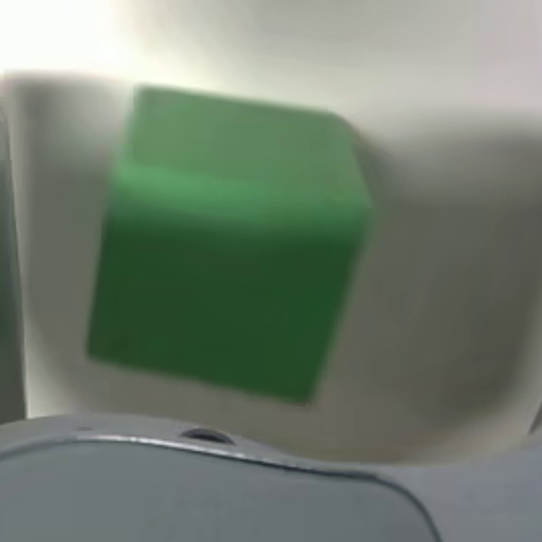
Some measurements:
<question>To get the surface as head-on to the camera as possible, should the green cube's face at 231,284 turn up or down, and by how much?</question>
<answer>Turn it up by 31 degrees.</answer>
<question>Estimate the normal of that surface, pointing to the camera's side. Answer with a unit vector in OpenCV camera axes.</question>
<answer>[0.06, 0.51, -0.86]</answer>
